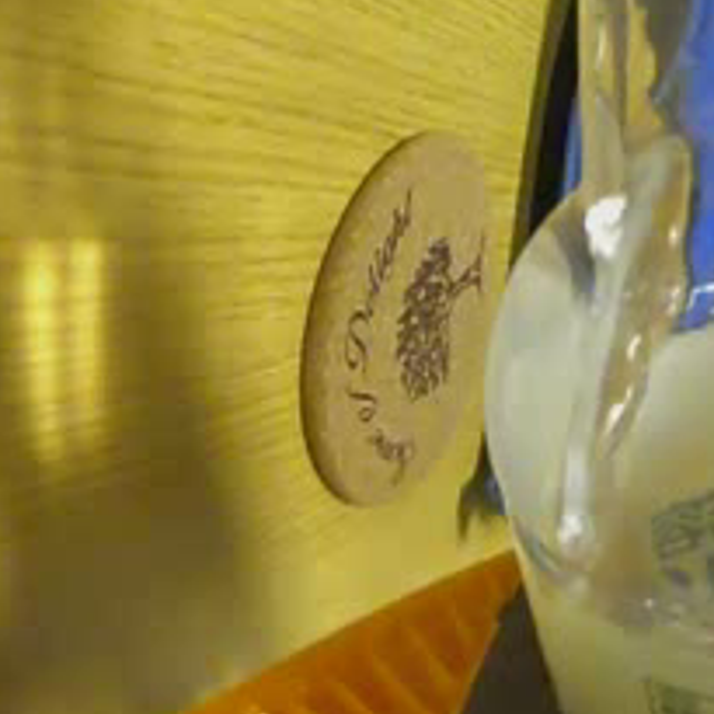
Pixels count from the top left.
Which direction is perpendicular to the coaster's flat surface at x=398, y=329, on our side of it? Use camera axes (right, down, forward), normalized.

[0.89, 0.23, -0.40]

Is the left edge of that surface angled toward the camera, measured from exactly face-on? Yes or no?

Yes

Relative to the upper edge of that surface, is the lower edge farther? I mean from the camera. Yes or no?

Yes

